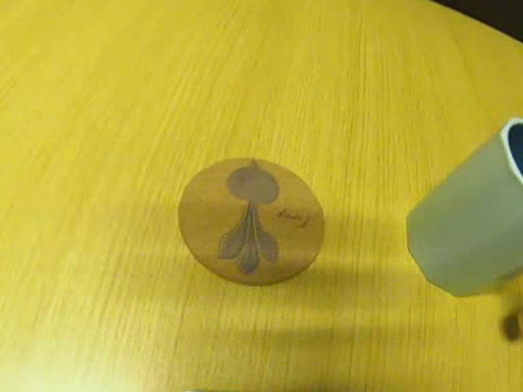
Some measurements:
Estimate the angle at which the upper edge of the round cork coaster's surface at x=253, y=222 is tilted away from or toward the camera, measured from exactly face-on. Away by 30 deg
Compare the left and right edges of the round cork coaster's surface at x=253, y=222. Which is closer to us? Left
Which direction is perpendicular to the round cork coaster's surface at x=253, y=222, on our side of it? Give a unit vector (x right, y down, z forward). [0.25, -0.55, -0.80]
